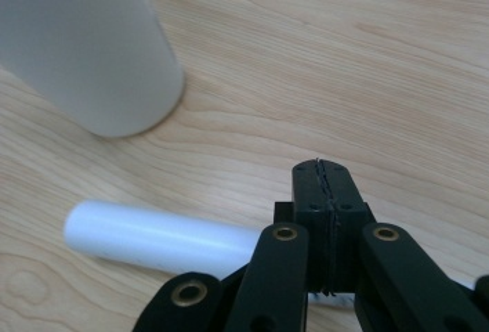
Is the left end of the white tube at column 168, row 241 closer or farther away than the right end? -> Farther away.
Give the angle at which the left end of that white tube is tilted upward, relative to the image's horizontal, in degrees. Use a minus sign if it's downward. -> 11
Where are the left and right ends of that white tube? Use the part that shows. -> column 66, row 222 and column 254, row 257
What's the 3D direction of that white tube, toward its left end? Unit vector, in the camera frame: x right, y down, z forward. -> x=-0.94, y=-0.13, z=0.30
